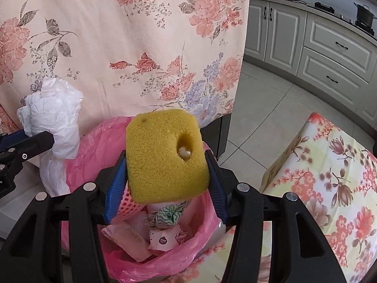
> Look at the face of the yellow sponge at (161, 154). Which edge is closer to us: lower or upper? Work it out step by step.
Normal (right, down, forward): (0.03, -0.47, -0.88)
Result: The lower edge.
